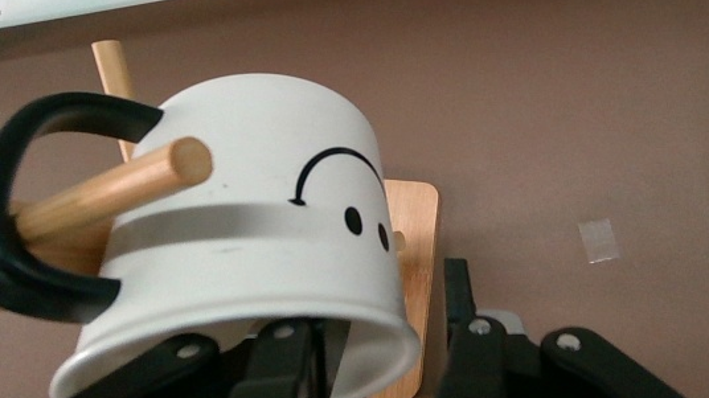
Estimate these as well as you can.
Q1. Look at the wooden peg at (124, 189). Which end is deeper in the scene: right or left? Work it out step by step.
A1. Ends: right (210, 151); left (21, 236)
Axis, left to right (right, down, forward): [0.77, -0.24, -0.59]
Result: left

